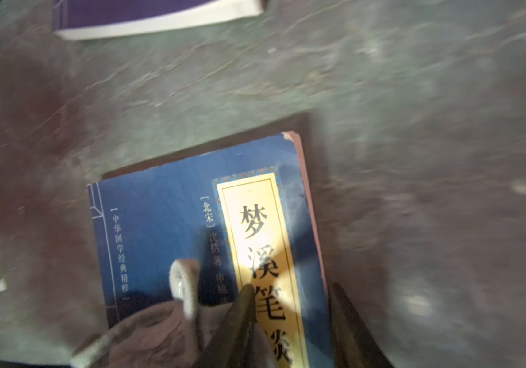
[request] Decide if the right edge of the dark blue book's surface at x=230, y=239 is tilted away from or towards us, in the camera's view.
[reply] Towards.
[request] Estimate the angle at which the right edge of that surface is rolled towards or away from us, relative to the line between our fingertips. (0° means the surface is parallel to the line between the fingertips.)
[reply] 14° towards.
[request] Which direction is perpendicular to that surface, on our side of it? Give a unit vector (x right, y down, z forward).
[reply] x=-0.37, y=0.02, z=-0.93
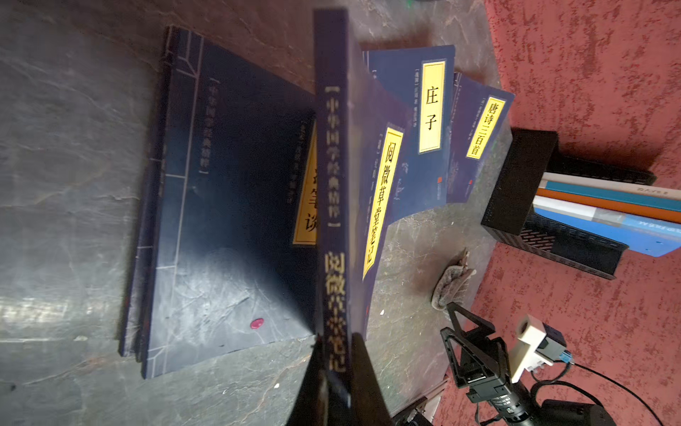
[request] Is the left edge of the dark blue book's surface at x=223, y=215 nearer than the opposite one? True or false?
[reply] True.
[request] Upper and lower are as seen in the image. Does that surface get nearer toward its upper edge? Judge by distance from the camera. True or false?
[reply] True.
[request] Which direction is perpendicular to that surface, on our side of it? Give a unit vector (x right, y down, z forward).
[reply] x=0.66, y=0.25, z=-0.71
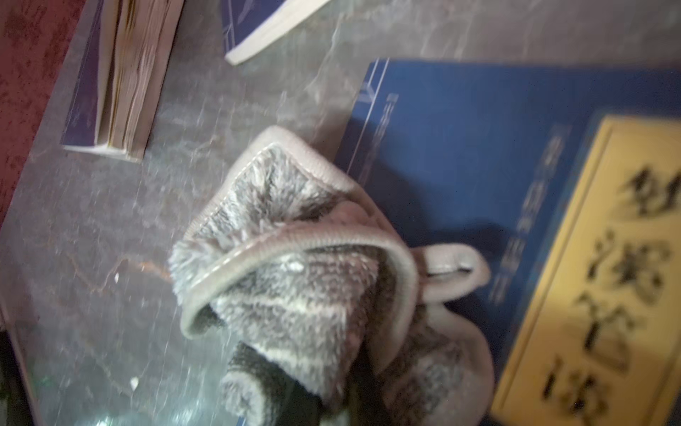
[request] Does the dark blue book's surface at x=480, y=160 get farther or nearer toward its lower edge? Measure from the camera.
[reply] Nearer.
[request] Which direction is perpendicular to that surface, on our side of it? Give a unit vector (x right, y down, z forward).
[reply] x=-0.46, y=-0.12, z=-0.88
